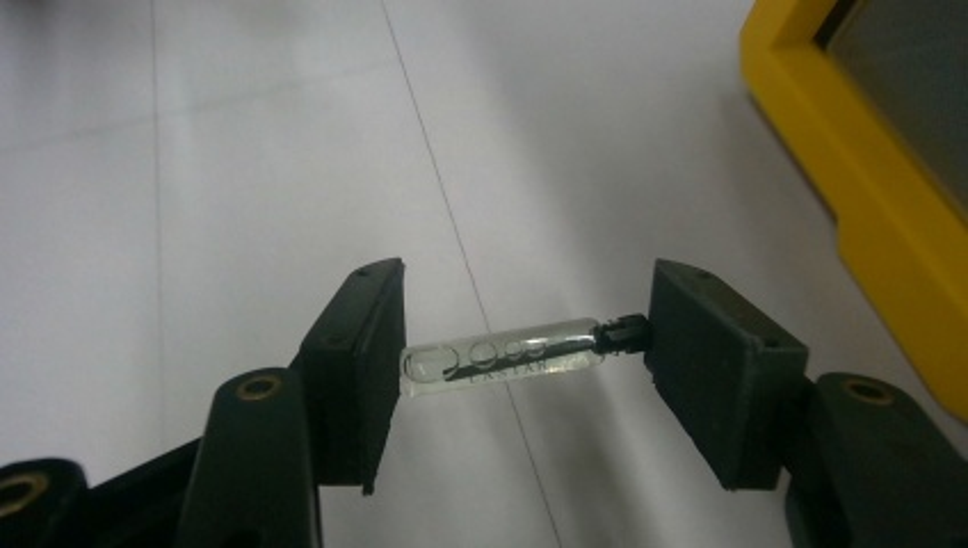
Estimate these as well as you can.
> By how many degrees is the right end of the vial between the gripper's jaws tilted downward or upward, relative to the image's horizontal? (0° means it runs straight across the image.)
upward by 9 degrees
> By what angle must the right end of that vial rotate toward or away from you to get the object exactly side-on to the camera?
turn it toward me by 3 degrees
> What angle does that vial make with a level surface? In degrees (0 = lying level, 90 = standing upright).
0 degrees
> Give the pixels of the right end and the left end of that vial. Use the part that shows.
[600, 342] and [400, 373]
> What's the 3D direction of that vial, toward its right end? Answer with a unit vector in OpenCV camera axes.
(0.99, -0.14, 0.05)
